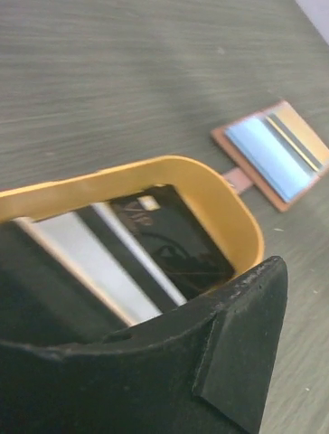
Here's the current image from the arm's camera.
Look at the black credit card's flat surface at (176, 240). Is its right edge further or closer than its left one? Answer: further
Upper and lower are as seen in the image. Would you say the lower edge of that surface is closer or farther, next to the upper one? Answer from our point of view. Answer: closer
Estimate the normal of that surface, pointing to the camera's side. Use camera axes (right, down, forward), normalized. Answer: (0.41, -0.51, -0.75)
